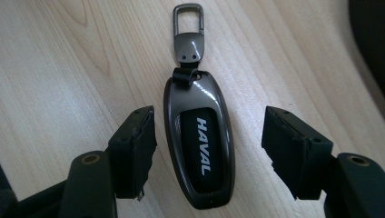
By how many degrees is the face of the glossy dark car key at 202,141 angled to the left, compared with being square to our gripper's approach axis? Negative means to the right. 2
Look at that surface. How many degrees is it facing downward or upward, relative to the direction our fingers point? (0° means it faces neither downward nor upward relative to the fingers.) 16° upward.
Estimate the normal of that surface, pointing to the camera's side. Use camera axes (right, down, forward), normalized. [-0.02, 0.04, -1.00]
